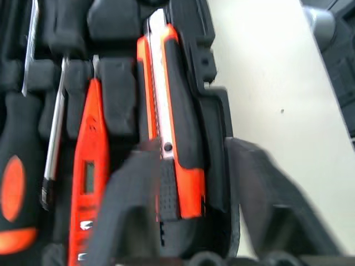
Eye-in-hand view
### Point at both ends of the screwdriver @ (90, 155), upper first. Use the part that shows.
(99, 56) and (81, 264)

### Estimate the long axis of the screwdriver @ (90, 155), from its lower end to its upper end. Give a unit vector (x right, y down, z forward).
[-0.04, -0.94, 0.33]

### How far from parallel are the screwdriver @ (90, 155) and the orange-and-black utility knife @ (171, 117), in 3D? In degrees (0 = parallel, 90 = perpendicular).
9°

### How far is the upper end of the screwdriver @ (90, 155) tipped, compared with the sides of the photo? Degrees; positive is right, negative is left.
5

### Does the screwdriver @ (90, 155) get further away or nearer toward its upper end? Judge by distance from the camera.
Further away

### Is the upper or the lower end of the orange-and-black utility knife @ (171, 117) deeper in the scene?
The upper end

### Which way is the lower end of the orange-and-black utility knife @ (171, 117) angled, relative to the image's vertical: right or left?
Right

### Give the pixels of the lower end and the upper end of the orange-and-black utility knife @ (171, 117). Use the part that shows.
(191, 218) and (148, 10)

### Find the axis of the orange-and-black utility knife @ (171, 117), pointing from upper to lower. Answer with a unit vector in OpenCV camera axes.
[0.19, 0.91, -0.37]

